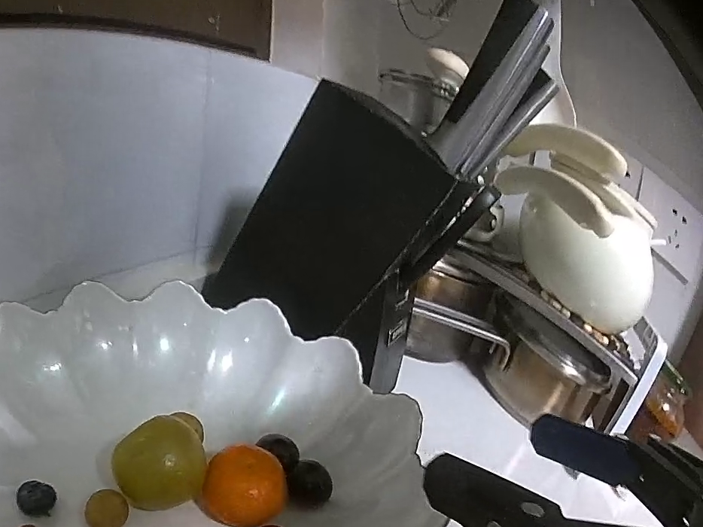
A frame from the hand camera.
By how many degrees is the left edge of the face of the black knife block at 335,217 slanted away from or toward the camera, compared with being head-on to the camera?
25° away.
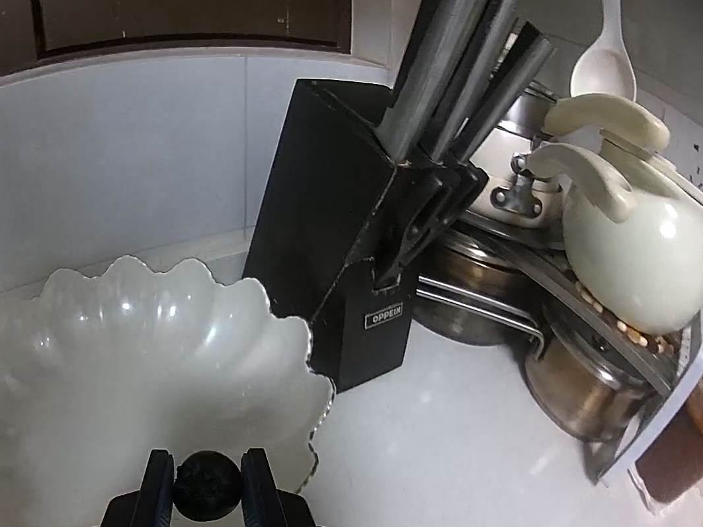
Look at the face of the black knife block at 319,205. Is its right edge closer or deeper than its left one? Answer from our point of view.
Closer.
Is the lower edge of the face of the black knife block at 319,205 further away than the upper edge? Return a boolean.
True
